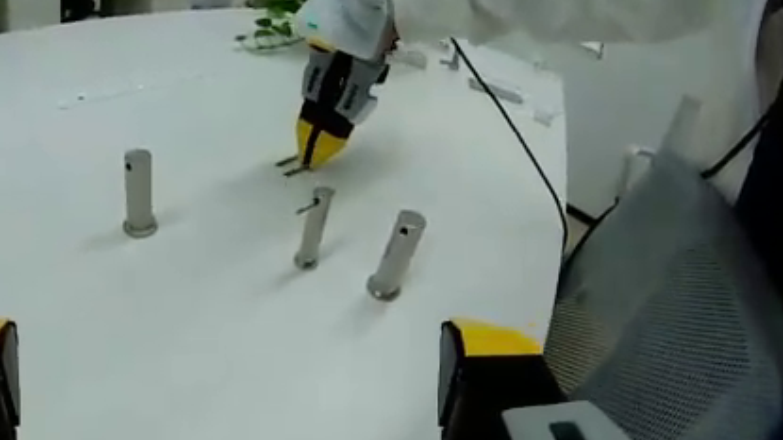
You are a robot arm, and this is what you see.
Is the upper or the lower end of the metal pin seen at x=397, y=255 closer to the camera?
the upper end
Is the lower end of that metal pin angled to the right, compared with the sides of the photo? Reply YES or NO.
NO
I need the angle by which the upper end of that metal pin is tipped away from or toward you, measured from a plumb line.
1° away from me
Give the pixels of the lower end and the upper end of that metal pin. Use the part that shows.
x=378, y=299 and x=415, y=211
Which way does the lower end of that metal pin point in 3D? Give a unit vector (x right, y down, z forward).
[-0.29, 0.80, 0.52]
